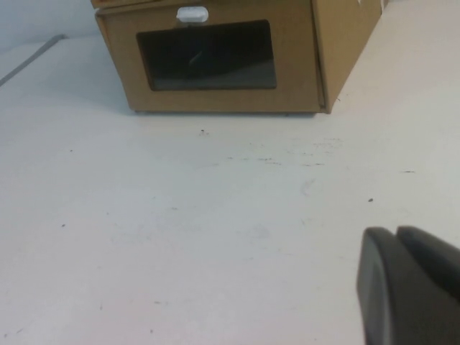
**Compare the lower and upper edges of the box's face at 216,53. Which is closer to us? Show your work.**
Normal (right, down, forward): (-0.44, 0.62, -0.65)
Result: The upper edge.

